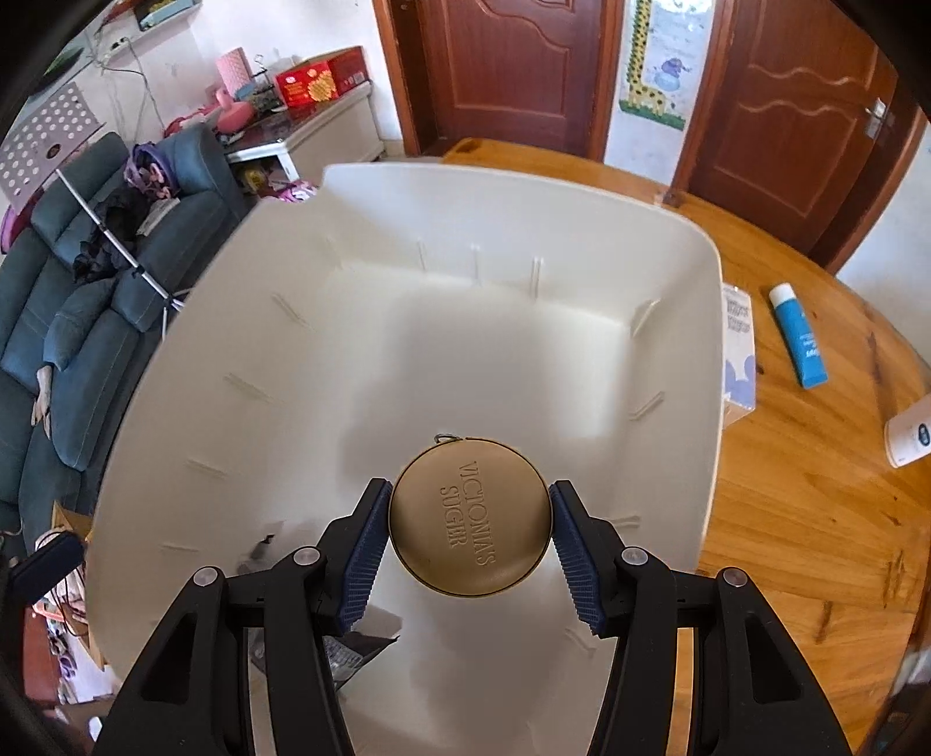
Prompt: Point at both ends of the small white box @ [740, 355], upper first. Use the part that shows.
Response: [736, 283] and [736, 427]

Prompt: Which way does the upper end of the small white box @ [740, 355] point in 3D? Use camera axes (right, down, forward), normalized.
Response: (0.37, -0.86, 0.35)

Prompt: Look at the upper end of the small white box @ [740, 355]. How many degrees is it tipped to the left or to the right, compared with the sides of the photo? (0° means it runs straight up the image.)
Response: 0°

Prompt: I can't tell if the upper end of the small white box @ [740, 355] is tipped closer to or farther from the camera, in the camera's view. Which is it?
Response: farther

